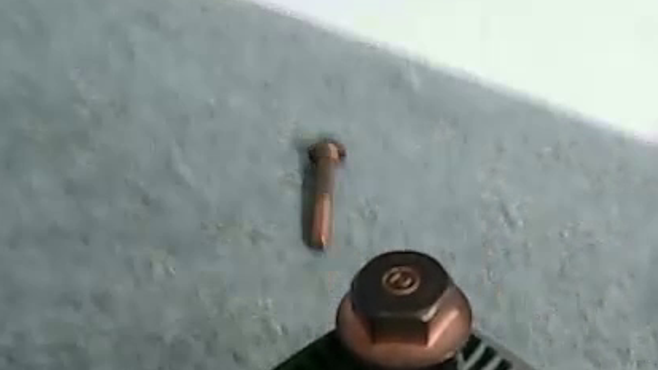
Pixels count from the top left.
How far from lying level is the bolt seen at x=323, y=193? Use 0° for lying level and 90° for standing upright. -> 2 degrees.
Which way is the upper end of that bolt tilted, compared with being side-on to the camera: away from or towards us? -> Away.
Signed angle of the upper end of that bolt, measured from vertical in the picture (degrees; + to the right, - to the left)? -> 3
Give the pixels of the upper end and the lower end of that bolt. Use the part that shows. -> x=327, y=139 and x=320, y=248
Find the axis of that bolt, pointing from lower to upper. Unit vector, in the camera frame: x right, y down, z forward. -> x=0.04, y=-0.68, z=0.73
